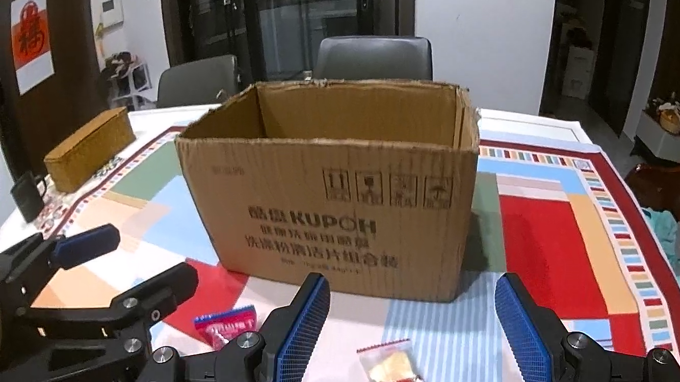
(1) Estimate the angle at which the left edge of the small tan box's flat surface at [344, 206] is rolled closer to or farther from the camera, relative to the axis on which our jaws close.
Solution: 6° farther.
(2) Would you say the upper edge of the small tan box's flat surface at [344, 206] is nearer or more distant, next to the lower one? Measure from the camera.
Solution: Nearer.
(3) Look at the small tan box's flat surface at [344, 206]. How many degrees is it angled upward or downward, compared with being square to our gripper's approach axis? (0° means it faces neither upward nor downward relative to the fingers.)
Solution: 21° down.
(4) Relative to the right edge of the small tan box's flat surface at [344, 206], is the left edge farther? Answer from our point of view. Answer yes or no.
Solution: Yes.
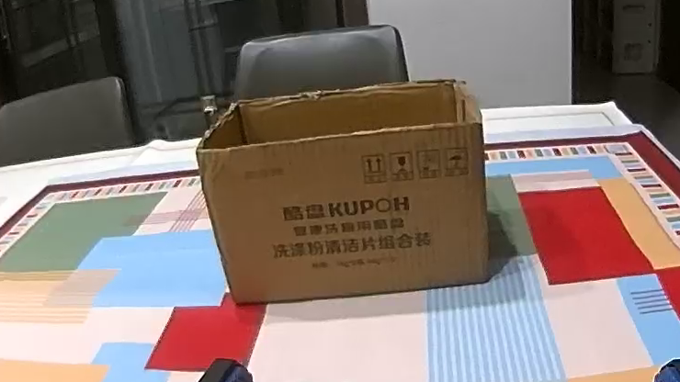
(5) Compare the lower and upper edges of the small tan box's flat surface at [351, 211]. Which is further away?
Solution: Lower.
